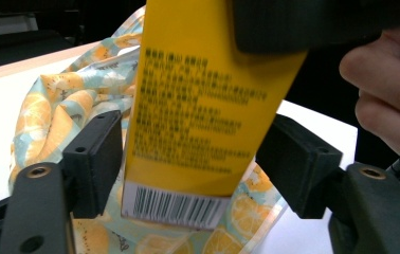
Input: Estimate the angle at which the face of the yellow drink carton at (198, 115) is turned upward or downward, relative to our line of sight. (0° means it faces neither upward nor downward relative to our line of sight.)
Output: Down by 28 degrees.
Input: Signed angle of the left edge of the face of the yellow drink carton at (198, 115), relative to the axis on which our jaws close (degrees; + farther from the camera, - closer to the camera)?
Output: 4
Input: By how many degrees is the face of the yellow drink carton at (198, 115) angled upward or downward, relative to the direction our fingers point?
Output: Down by 13 degrees.
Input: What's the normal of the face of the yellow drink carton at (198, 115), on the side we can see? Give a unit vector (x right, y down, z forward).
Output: [0.03, 0.51, -0.86]
